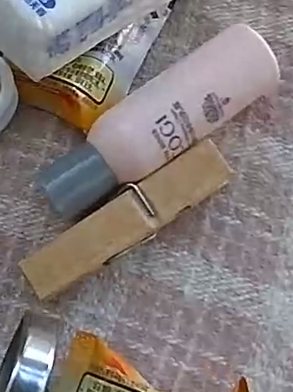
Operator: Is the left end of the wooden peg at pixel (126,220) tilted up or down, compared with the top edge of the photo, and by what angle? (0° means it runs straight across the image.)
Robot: 34° down.
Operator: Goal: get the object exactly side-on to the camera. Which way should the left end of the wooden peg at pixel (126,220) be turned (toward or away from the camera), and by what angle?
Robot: Turn it 6° away from the camera.
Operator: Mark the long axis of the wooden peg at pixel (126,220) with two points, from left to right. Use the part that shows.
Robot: (28,285) and (222,154)
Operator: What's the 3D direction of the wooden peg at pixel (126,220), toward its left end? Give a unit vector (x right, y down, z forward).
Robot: x=-0.82, y=0.55, z=-0.16
